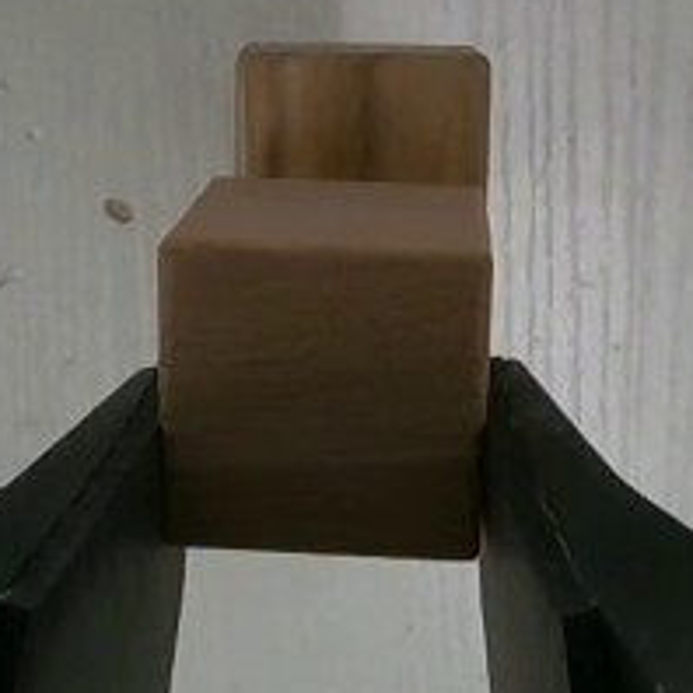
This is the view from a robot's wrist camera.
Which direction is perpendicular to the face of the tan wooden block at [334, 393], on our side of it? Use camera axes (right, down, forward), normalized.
(-0.01, 0.25, -0.97)
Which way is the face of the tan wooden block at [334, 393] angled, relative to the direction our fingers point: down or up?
up
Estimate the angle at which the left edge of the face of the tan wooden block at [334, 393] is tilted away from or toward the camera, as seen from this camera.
1° away from the camera
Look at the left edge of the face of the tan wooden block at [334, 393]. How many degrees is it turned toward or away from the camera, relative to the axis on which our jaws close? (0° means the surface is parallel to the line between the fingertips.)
1° toward the camera
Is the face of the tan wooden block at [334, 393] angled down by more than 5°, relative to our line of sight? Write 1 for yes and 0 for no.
1
